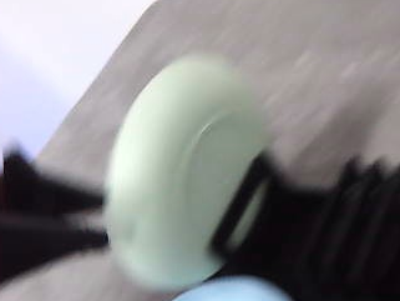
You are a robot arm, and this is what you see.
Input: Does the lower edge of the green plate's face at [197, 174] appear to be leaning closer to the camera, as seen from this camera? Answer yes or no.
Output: No
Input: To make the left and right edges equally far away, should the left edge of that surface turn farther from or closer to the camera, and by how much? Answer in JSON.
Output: {"turn": "farther", "degrees": 54}
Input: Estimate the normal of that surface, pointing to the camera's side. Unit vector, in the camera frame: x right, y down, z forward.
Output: (0.79, 0.22, -0.57)
